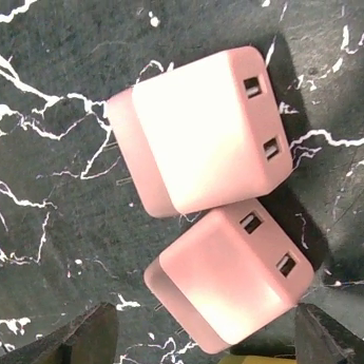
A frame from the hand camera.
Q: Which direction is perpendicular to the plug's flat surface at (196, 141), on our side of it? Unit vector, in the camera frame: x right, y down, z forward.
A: x=-0.46, y=0.28, z=-0.84
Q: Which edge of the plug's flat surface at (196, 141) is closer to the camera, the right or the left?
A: Right
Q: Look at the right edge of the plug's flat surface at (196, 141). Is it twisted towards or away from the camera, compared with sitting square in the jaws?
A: Towards
